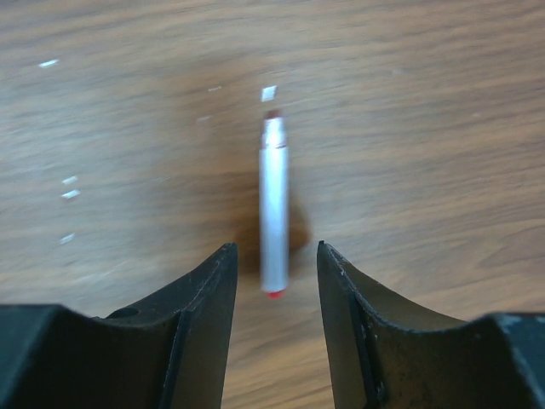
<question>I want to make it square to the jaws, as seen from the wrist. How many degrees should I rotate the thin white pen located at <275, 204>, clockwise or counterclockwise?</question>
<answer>0°</answer>
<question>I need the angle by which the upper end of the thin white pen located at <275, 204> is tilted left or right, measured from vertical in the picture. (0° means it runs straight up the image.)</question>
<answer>0°</answer>
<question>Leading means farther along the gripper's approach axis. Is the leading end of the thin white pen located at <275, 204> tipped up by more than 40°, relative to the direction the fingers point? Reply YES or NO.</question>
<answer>YES</answer>
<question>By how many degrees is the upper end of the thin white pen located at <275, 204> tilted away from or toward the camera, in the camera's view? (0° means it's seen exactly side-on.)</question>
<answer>toward the camera by 14°</answer>
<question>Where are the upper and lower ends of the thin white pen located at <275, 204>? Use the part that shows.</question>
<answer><274, 110> and <275, 297></answer>
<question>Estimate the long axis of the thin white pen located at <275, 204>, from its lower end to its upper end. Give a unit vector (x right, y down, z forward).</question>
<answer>(0.00, -0.98, -0.22)</answer>
